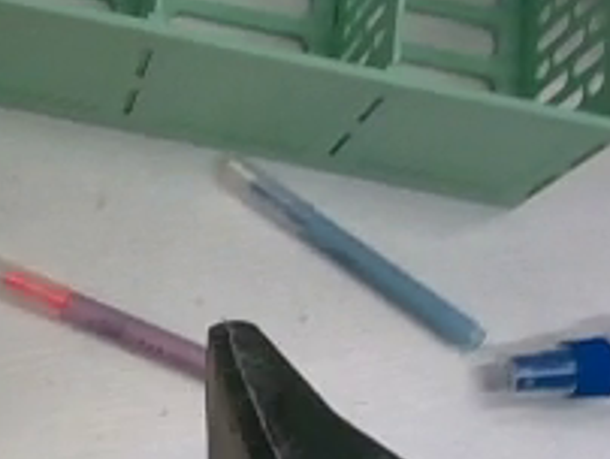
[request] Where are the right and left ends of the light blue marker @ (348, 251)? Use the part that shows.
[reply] (479, 345) and (221, 161)
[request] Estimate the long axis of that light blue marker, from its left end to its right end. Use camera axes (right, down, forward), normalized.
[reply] (0.81, 0.58, 0.05)
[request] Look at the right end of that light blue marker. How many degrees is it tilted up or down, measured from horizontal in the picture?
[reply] 35 degrees down
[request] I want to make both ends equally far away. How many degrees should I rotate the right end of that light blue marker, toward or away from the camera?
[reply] turn it 5 degrees toward the camera
